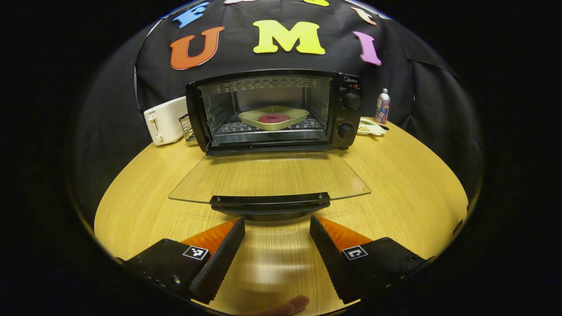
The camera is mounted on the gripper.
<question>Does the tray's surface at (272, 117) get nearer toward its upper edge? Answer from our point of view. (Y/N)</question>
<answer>N</answer>
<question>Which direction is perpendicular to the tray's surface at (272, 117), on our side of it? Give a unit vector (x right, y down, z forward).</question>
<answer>[-0.03, -0.74, -0.67]</answer>
